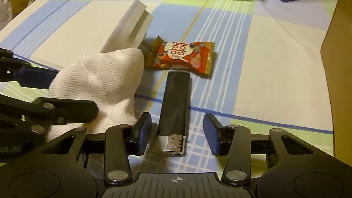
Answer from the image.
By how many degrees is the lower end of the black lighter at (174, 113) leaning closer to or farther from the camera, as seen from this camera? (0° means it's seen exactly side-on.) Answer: 30° closer to the camera
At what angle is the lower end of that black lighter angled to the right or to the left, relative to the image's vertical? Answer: 8° to the left
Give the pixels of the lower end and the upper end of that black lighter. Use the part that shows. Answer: (168, 156) and (180, 71)
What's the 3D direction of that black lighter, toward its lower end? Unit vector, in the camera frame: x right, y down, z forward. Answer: [-0.12, 0.84, -0.54]
